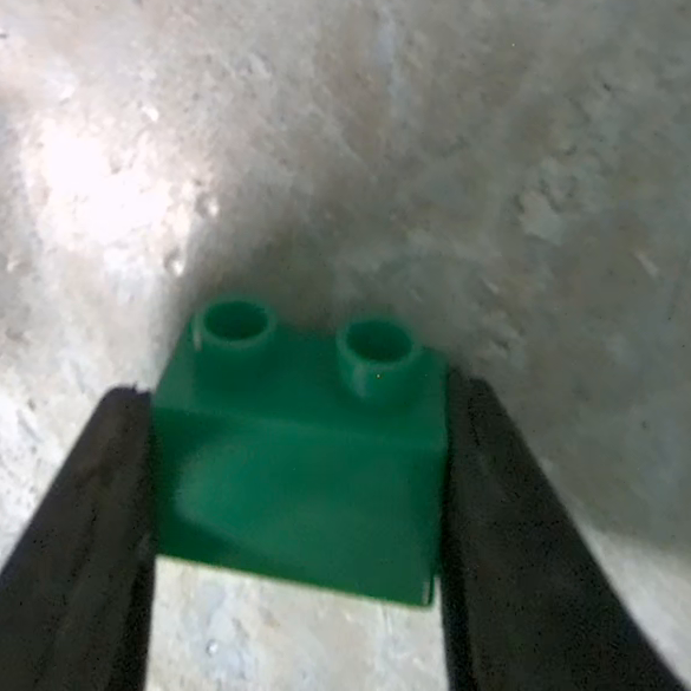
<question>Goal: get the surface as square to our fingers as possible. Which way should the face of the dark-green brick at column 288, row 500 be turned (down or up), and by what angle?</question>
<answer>turn it down by 17°</answer>
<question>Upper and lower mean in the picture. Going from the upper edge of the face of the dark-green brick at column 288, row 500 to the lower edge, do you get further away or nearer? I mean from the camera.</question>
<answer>further away</answer>
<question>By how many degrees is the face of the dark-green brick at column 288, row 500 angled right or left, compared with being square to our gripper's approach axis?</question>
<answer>left by 10°</answer>
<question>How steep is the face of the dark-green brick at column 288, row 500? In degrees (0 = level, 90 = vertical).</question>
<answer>4°</answer>
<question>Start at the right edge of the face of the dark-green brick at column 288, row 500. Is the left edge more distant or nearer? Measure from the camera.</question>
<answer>more distant</answer>
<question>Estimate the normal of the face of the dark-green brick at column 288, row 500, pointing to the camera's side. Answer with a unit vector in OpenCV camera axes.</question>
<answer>(-0.09, 0.54, -0.84)</answer>
